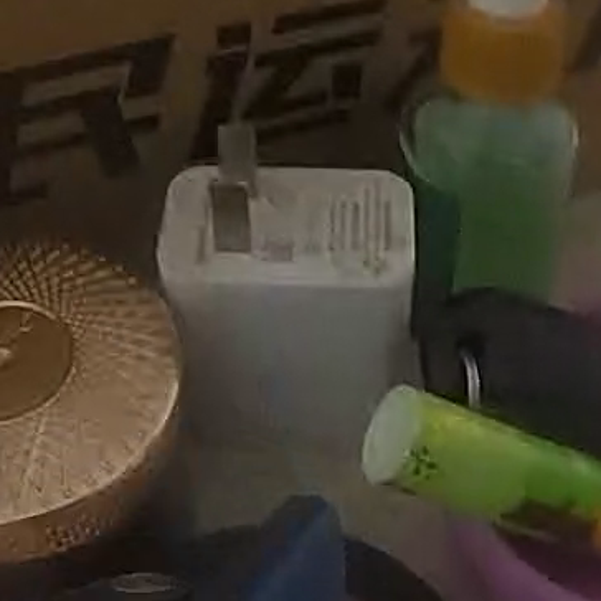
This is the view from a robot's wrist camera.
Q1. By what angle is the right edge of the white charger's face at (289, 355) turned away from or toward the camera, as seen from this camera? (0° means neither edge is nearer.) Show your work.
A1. Normal (right, down, forward): x=-0.03, y=0.74, z=-0.68
Result: Toward the camera by 2 deg

